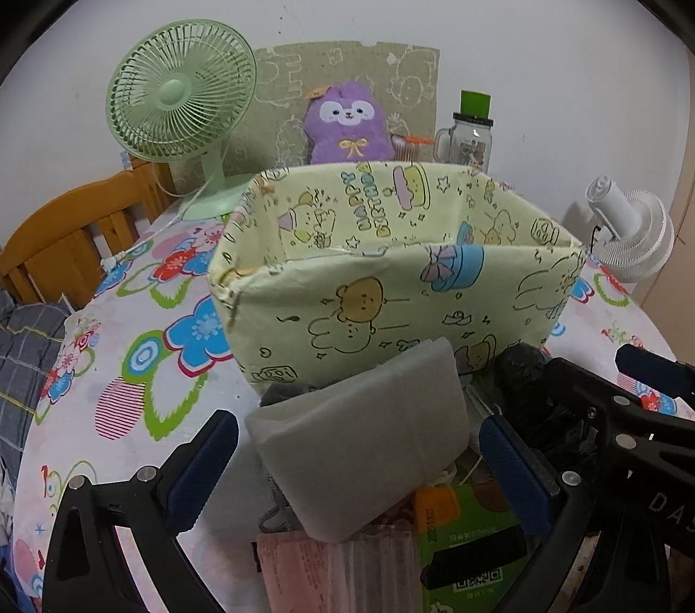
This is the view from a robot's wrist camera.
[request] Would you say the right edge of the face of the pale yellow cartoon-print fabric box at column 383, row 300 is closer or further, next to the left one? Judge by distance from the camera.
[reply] further
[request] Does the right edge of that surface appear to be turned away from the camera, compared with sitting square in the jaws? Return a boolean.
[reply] true
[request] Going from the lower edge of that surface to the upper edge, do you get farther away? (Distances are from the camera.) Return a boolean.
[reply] false
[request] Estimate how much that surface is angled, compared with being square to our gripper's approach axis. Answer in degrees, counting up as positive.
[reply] -31
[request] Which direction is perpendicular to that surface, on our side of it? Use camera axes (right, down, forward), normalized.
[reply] [0.15, 0.66, -0.74]
